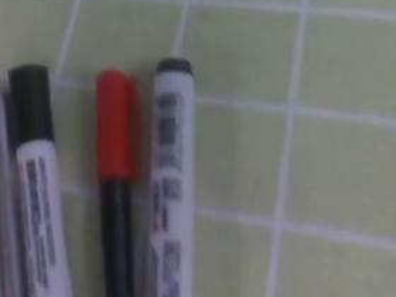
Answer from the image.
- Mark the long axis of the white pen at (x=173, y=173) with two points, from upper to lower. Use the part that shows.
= (x=172, y=58) and (x=173, y=296)
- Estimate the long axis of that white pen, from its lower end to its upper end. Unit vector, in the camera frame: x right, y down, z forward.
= x=-0.01, y=-0.96, z=0.28
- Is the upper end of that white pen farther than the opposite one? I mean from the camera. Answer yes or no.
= Yes.
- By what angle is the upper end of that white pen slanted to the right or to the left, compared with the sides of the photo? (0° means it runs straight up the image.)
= 0°.
